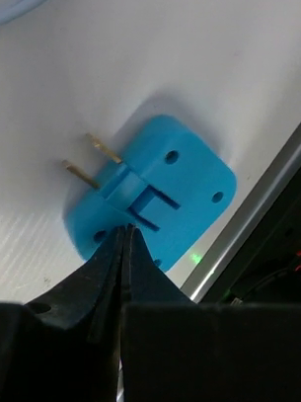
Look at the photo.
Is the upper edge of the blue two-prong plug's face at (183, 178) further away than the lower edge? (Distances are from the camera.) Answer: No.
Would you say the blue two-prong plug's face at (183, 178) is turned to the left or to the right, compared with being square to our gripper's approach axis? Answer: Right.
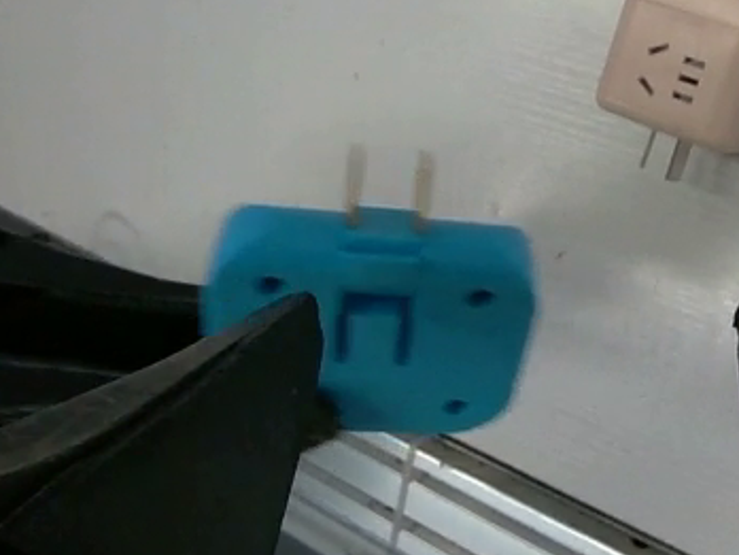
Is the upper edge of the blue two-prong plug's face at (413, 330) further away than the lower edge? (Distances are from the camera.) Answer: No.
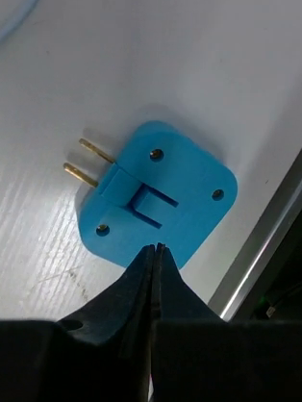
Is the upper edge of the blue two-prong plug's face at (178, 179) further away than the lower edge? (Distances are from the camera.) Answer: No.
